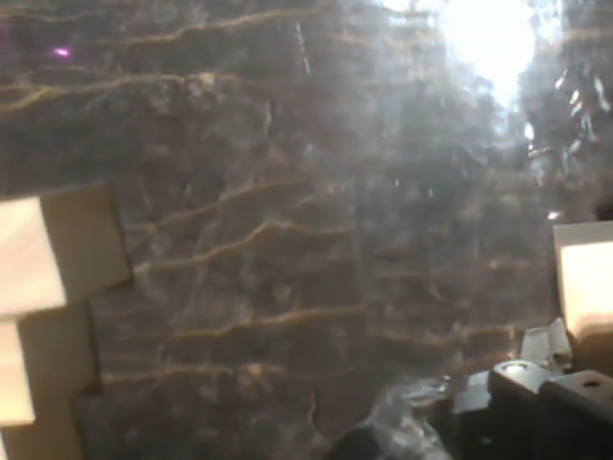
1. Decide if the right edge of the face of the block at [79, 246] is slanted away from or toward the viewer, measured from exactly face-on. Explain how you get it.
Normal (right, down, forward): (0.92, -0.16, -0.36)
Result: away
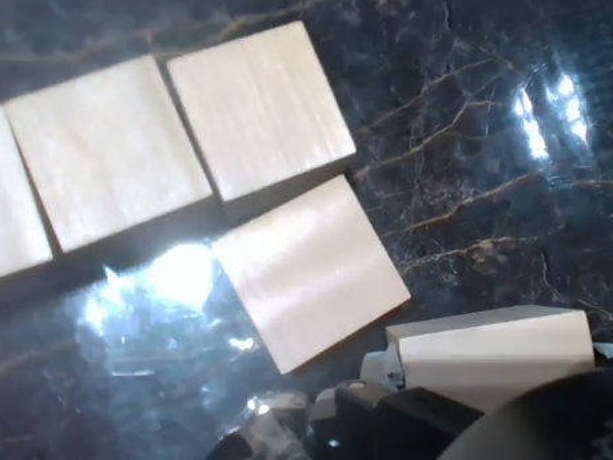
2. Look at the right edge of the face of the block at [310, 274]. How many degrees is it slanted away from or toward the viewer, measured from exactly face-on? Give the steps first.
Normal (right, down, forward): (0.07, -0.15, -0.99)
Result: away by 4°
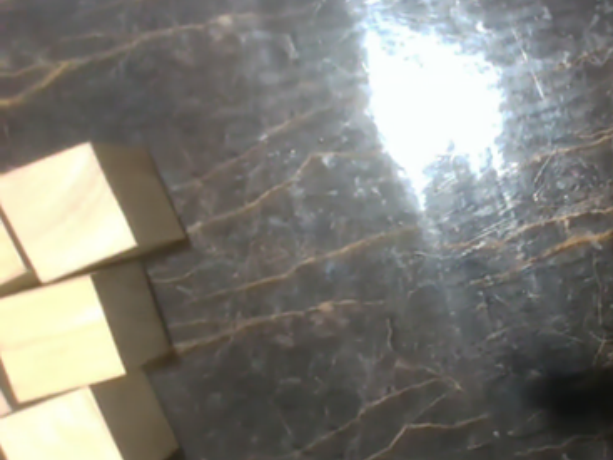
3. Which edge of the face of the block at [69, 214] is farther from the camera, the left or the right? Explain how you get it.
Normal (right, down, forward): (-0.27, 0.08, -0.96)
Result: left
